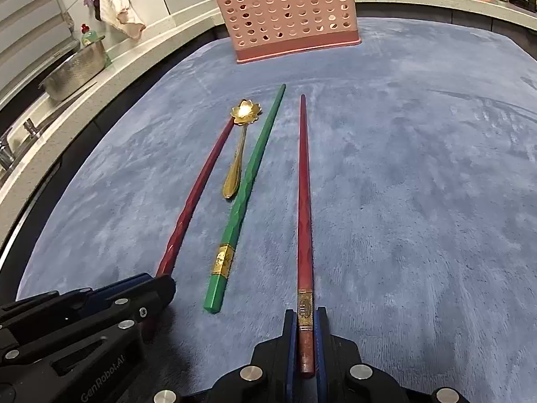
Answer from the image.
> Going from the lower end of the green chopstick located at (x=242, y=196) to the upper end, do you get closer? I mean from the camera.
nope
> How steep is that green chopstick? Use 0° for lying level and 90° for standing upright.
1 deg
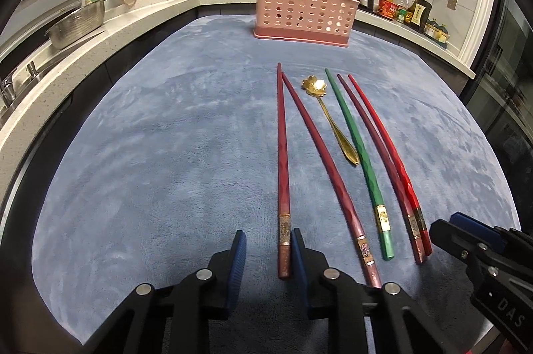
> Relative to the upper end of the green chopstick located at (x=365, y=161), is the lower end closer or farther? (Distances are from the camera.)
closer
